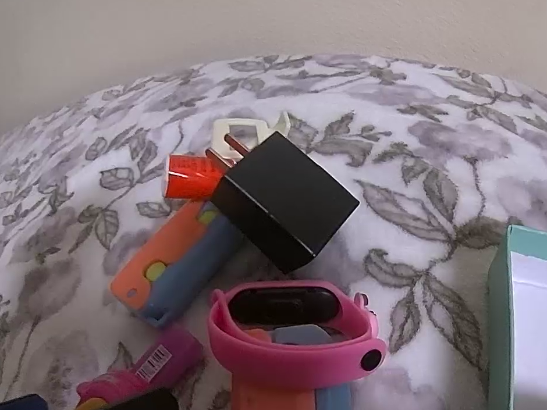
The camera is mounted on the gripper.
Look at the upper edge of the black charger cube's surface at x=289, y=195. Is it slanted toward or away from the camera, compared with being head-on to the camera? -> away
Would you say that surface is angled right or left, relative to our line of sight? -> right
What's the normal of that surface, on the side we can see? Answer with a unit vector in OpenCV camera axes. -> (0.31, -0.44, -0.84)
